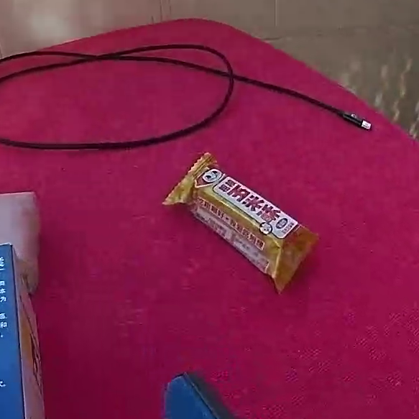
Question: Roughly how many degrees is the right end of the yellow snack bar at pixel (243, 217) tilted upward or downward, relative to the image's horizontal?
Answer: 40 degrees downward

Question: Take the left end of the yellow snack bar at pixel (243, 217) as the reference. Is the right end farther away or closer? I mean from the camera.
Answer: Closer

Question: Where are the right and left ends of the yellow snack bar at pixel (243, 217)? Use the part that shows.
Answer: (299, 267) and (183, 171)

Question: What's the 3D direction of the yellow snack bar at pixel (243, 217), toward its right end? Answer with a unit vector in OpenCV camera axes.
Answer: (0.71, 0.55, -0.44)

